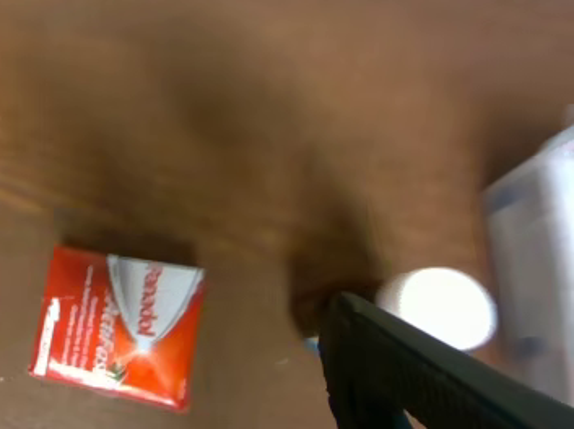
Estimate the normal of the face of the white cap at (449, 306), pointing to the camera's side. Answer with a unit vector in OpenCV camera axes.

(0.28, -0.19, -0.94)

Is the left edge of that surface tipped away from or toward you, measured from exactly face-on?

toward

